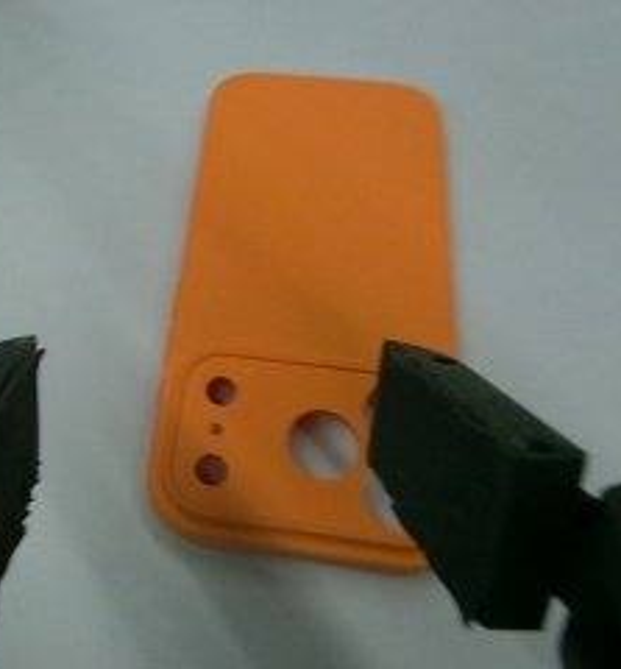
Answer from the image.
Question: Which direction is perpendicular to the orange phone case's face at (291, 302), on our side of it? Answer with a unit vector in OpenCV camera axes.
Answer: [0.16, -0.46, -0.87]

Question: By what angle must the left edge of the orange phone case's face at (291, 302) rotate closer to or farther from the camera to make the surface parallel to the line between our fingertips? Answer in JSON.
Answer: {"turn": "closer", "degrees": 5}

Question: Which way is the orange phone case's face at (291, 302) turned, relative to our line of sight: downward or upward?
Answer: up

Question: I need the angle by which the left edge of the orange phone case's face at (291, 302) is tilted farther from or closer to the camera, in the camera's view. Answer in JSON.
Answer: {"direction": "closer", "degrees": 8}

